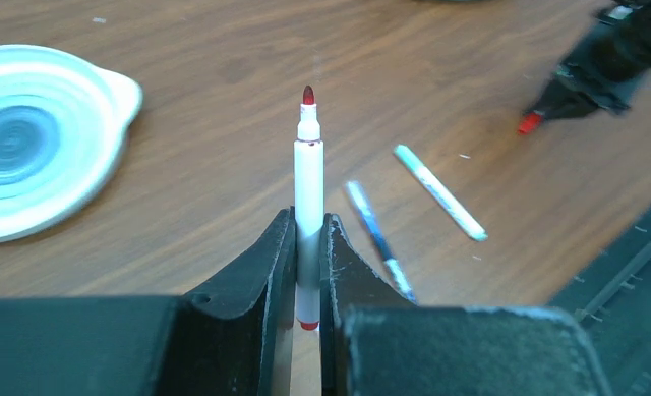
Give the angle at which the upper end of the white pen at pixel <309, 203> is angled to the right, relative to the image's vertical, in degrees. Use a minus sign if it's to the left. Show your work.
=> Ends: upper <310, 86>; lower <307, 329>
Result: 1
